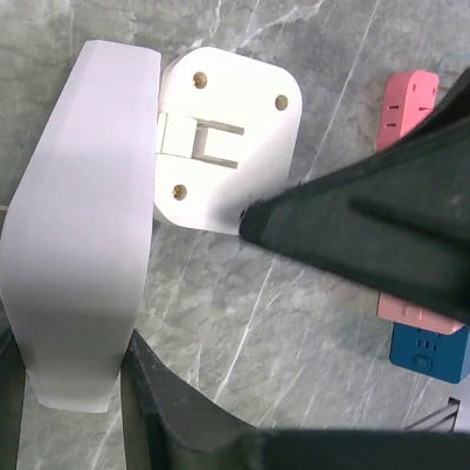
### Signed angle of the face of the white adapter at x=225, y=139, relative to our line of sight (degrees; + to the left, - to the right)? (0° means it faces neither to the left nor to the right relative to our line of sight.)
-33

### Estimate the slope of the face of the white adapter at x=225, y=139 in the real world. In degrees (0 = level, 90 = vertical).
17 degrees.

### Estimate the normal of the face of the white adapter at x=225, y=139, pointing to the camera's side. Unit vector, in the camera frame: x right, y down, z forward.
[0.57, 0.12, -0.81]

